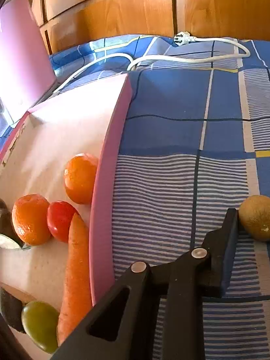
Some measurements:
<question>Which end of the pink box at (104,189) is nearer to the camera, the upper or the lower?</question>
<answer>lower</answer>
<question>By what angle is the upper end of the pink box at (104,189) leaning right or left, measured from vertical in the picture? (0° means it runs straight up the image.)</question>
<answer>right by 5°</answer>
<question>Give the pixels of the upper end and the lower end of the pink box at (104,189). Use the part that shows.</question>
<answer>(130,78) and (109,304)</answer>
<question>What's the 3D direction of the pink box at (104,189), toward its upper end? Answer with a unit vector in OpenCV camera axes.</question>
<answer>(0.03, -0.81, 0.59)</answer>
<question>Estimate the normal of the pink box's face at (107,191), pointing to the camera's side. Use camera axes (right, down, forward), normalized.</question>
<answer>(0.97, -0.13, -0.22)</answer>
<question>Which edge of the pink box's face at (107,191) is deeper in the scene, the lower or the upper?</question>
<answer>upper</answer>
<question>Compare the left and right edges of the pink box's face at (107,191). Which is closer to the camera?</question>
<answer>left</answer>
